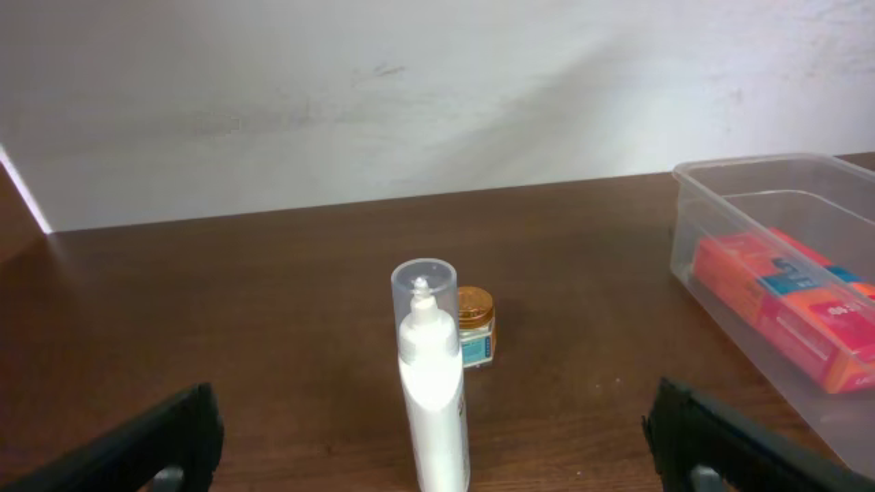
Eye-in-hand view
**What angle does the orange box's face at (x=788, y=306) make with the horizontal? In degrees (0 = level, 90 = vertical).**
83°.

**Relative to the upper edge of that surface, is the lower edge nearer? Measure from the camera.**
No.

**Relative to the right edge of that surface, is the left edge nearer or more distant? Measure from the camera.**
More distant.

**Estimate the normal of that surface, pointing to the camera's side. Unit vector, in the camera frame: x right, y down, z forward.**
(-0.98, 0.20, 0.08)

